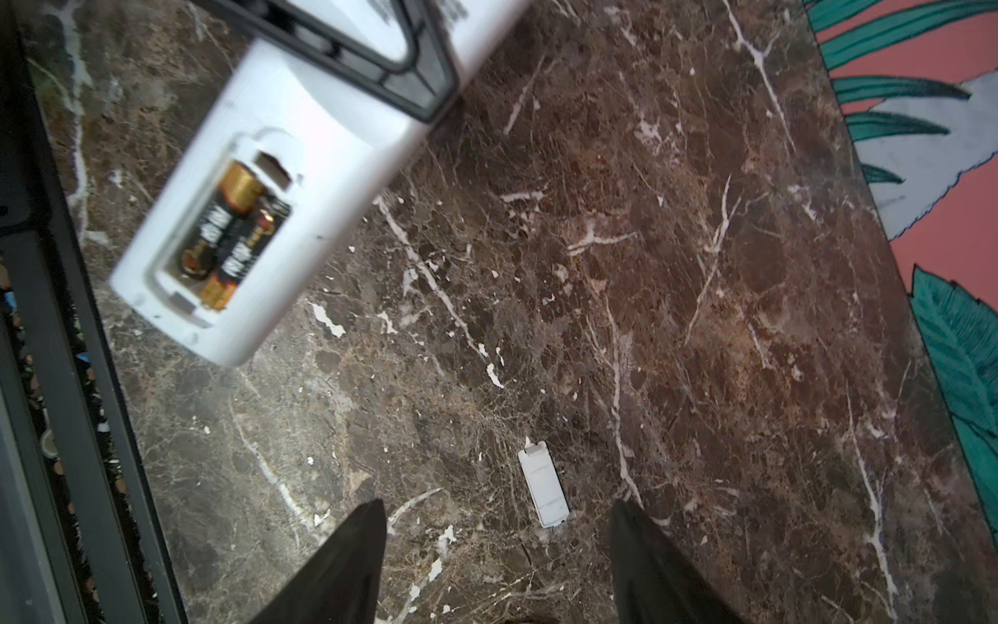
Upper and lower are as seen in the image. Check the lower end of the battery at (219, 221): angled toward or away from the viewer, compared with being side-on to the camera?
Away
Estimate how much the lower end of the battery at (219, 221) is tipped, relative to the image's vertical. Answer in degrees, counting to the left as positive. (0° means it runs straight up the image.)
31
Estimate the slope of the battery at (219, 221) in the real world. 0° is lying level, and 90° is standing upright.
27°
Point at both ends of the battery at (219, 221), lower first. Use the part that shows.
(186, 275) and (250, 169)
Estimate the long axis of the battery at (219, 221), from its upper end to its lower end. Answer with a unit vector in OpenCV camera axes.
(-0.70, 0.67, 0.24)
